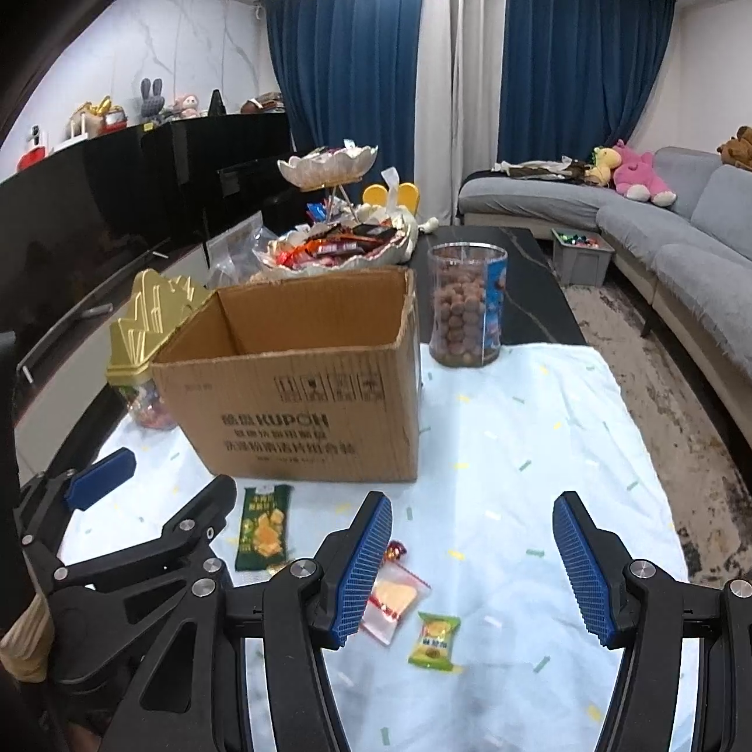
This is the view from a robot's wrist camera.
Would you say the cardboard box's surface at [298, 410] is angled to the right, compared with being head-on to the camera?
no

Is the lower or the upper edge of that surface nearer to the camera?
the upper edge

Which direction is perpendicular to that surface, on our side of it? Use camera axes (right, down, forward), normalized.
[-0.14, 0.63, -0.77]

